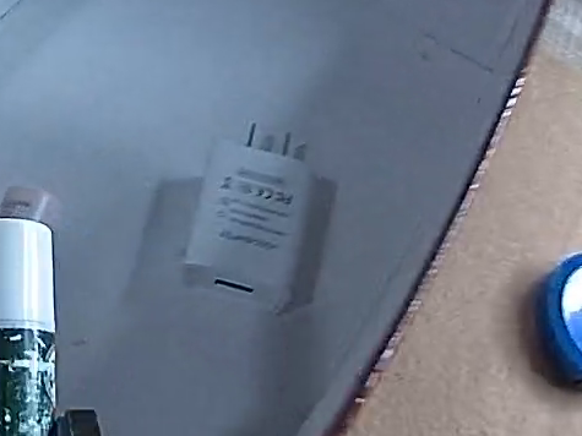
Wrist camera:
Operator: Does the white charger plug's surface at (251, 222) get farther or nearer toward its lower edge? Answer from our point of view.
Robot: Nearer.
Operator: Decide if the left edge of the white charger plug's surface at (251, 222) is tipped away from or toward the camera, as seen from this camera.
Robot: Toward the camera.
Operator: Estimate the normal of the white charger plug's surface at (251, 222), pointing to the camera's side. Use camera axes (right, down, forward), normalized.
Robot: (0.25, -0.43, -0.87)
